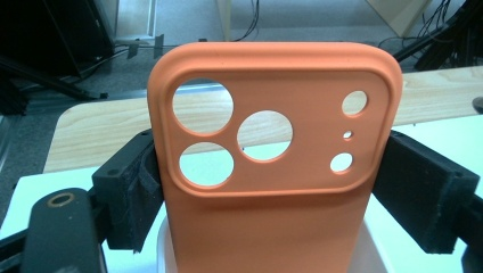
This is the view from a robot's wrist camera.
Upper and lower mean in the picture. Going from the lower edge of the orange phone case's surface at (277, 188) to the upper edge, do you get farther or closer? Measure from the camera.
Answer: closer
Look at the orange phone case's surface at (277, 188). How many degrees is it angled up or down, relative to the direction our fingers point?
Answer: 7 degrees down
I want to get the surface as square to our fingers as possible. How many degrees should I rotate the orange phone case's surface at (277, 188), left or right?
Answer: turn it 4 degrees left
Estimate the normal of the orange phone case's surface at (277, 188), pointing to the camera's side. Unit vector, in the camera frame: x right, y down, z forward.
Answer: [0.06, 0.41, -0.91]
